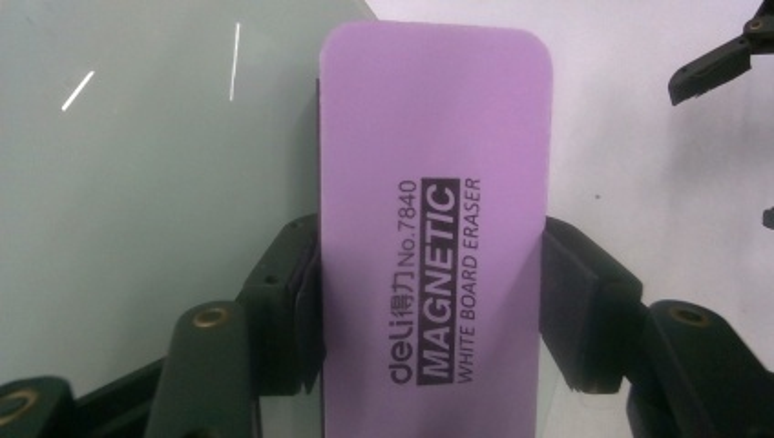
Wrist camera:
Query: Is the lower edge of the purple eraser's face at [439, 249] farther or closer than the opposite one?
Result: farther
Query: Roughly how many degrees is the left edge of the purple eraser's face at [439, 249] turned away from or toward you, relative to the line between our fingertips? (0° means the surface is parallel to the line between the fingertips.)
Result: 6° toward
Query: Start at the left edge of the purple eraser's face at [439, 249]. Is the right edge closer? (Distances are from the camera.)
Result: no
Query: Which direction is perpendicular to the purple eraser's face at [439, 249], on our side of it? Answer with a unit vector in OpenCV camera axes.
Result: [0.10, 0.09, -0.99]
